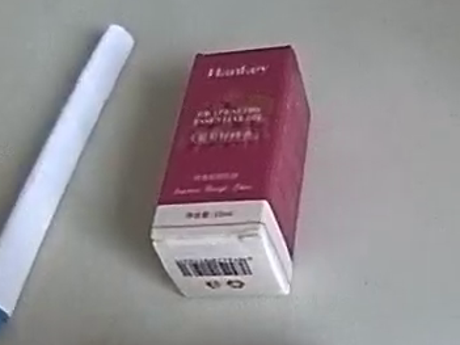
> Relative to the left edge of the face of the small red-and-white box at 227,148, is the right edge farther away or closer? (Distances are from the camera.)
Closer.
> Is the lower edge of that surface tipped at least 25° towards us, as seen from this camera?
Yes.
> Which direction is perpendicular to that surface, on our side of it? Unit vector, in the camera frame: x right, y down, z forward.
[-0.24, -0.64, -0.73]
